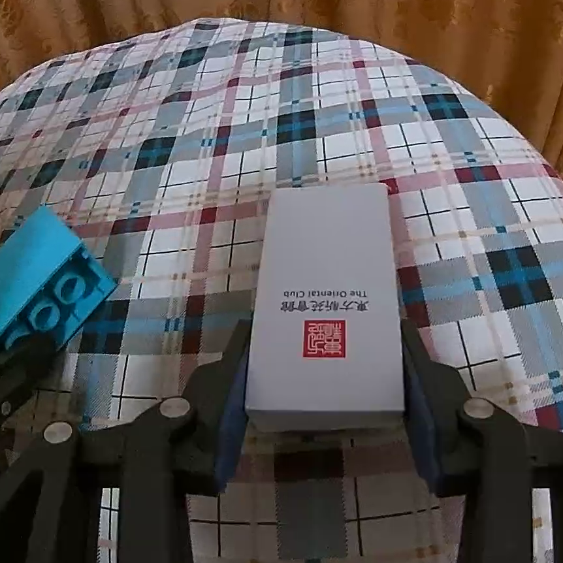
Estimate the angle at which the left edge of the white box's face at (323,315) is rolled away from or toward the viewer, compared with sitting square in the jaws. away by 4°
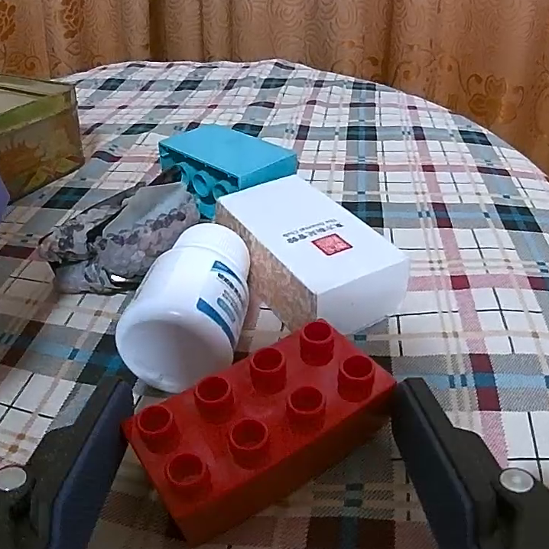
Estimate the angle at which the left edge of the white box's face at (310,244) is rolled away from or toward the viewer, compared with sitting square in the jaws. away by 3°
